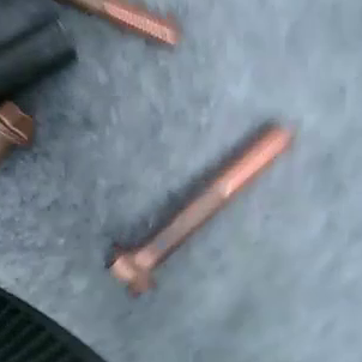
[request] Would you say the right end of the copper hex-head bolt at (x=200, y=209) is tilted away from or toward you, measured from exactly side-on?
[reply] away
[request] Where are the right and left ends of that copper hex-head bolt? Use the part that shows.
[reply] (x=288, y=129) and (x=121, y=282)
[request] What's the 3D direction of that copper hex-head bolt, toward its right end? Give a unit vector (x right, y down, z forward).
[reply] x=0.70, y=-0.69, z=0.20
